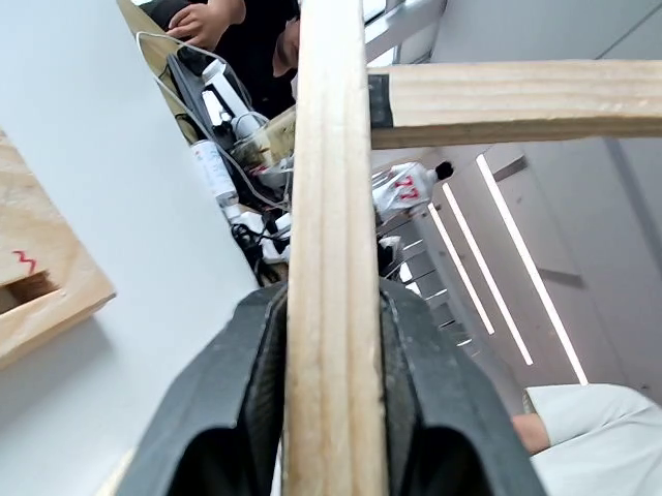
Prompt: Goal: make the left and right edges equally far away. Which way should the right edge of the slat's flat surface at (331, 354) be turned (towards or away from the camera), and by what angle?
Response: turn it 1 deg away from the camera

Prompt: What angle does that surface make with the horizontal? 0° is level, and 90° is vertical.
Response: 74 deg

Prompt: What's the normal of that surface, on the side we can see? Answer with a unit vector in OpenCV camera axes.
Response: x=-0.02, y=-0.36, z=-0.93

